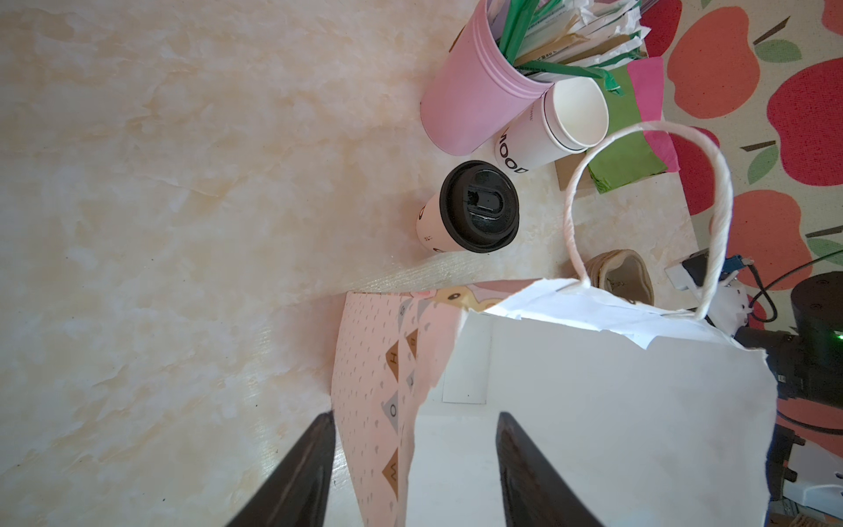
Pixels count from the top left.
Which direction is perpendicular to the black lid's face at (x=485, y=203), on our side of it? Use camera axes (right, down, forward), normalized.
(0.39, -0.11, -0.92)

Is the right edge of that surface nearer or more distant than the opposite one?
More distant.

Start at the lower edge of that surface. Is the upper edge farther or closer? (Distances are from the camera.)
Farther.

